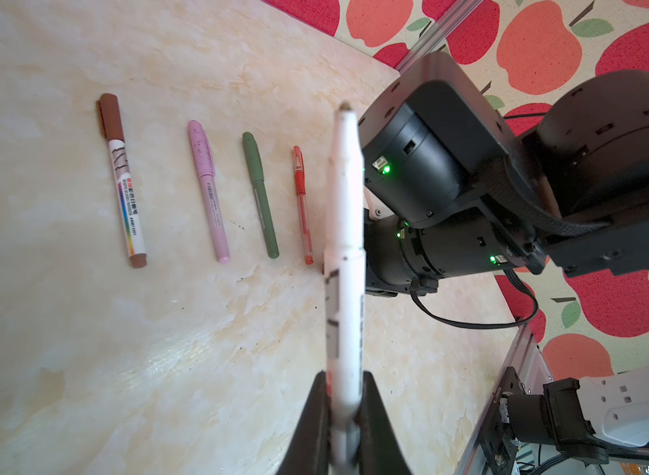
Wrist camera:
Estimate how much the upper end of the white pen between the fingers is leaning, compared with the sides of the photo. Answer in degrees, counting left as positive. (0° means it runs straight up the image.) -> -1
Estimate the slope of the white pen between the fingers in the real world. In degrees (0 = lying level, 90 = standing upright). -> 32 degrees
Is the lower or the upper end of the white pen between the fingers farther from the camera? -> Lower
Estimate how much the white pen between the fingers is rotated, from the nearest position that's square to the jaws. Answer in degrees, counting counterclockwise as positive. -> 0
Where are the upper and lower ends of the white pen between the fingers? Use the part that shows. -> [347, 101] and [343, 474]
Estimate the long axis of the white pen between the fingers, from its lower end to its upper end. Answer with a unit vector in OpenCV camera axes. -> x=-0.01, y=-0.97, z=-0.24
